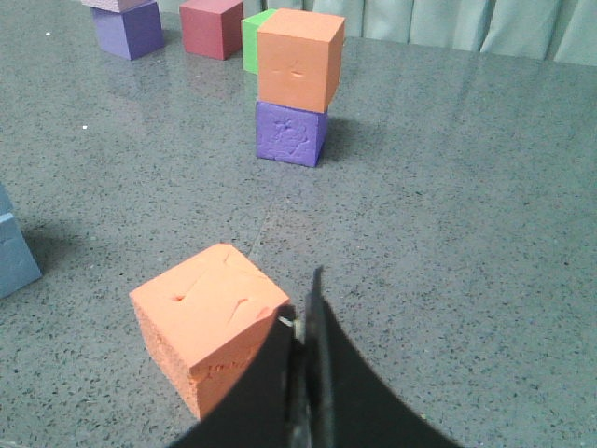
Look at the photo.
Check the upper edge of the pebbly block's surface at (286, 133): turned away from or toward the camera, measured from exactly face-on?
toward the camera

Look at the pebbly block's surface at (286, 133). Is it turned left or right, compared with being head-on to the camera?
left

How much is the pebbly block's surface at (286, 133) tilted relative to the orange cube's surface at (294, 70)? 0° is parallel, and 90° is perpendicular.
1 deg

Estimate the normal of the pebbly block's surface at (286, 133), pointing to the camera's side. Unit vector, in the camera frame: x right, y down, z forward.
x=-0.25, y=0.64, z=-0.72

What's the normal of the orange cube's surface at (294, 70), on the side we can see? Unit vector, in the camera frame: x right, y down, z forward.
x=-0.27, y=0.65, z=-0.71

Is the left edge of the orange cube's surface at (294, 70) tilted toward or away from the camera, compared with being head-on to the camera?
away from the camera

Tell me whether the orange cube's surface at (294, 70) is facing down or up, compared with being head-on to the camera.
down

